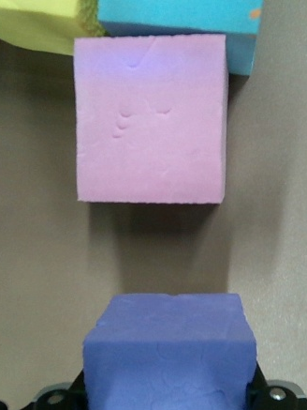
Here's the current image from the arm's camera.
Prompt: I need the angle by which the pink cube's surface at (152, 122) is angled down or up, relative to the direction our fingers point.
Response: 1 degree down

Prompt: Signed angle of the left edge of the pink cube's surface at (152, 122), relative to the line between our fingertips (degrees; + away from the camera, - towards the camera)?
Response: 5

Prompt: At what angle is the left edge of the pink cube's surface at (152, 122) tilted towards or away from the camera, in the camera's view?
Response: 12 degrees away from the camera

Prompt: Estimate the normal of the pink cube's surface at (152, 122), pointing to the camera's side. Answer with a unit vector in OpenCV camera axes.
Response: (-0.20, 0.08, -0.98)

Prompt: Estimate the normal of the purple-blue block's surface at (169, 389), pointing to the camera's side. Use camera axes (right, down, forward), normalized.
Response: (-0.10, 0.00, -0.99)

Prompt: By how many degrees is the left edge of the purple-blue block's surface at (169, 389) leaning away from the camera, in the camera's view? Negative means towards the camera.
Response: 3

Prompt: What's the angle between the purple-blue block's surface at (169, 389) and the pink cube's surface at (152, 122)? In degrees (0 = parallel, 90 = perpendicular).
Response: 7 degrees

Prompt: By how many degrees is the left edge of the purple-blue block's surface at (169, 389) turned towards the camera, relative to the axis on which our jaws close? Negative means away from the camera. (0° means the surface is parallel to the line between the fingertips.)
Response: 1

